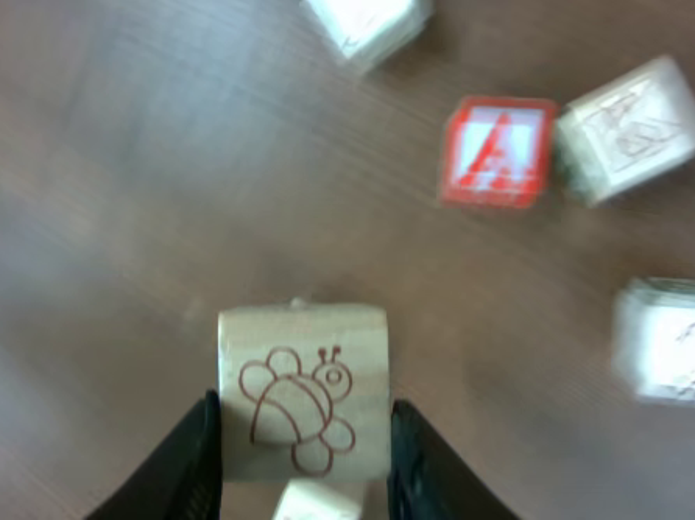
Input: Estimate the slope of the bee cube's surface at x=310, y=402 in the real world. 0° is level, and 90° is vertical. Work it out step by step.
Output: Normal (right, down, forward): (0.09, 0.01, -1.00)
Up: (-0.21, 0.16, -0.96)
Result: 19°.
